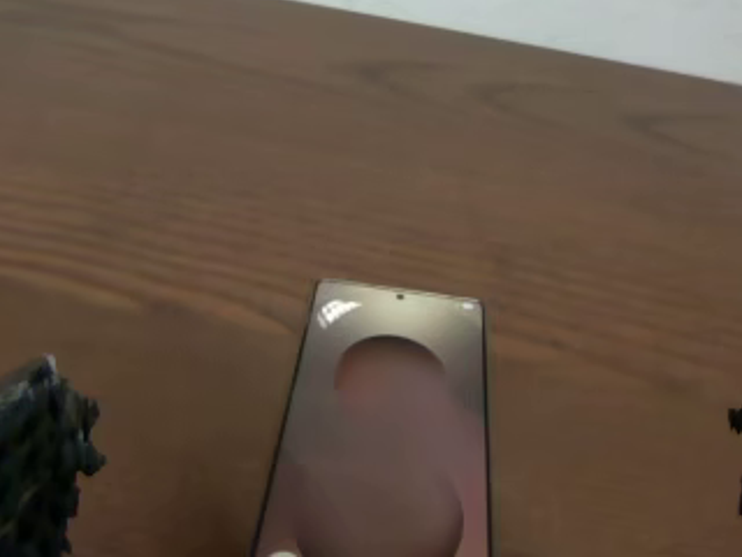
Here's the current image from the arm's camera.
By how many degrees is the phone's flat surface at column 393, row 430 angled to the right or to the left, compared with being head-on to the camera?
10° to the right.
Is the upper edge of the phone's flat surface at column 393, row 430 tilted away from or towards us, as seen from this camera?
Away from us.
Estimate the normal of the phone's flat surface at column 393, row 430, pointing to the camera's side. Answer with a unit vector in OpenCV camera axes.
(0.13, -0.71, -0.69)
